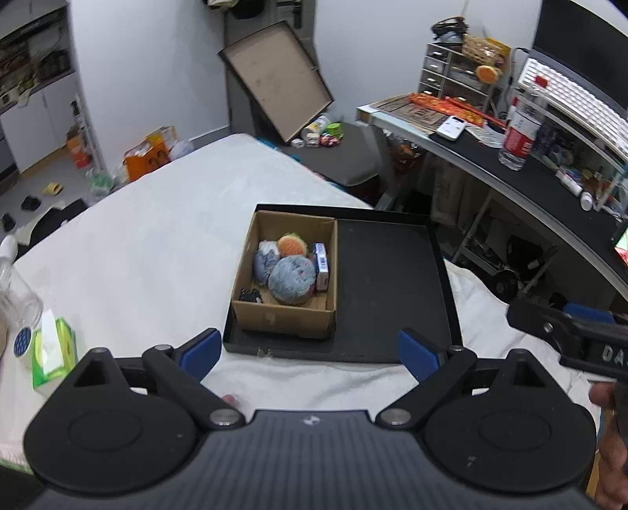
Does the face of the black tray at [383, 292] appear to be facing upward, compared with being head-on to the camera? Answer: Yes
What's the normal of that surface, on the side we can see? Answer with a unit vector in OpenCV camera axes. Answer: x=0.06, y=-0.64, z=-0.76
